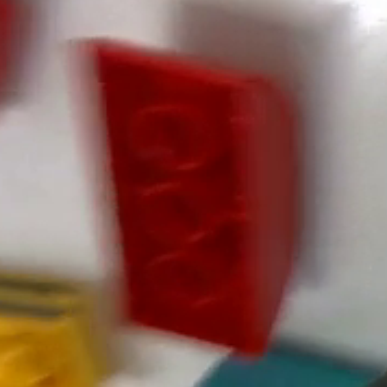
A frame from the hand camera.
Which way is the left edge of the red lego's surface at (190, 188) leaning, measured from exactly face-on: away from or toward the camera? Away.
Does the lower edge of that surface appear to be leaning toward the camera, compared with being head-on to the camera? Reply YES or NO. NO
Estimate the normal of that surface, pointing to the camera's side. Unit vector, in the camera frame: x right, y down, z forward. x=-0.53, y=0.47, z=-0.71
